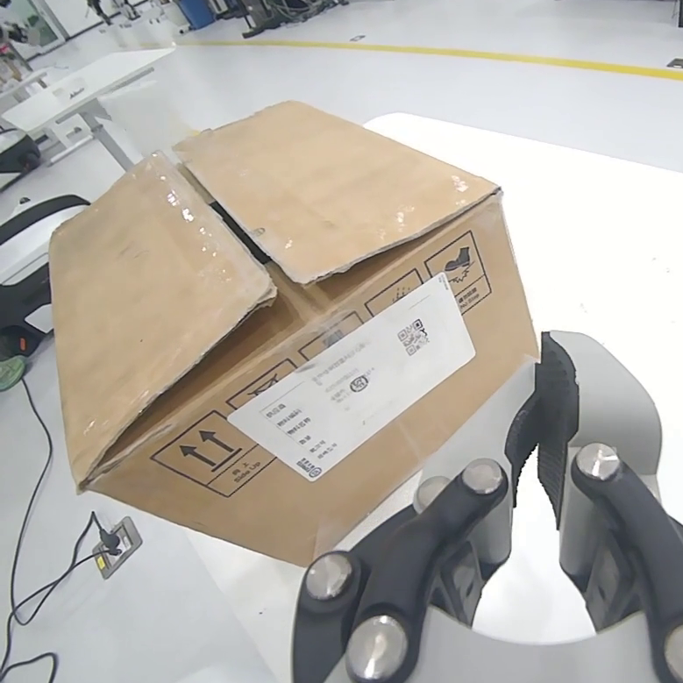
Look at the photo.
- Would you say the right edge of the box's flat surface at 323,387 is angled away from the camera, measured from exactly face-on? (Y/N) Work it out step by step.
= Normal (right, down, forward): [0.37, 0.48, -0.79]
Result: Y
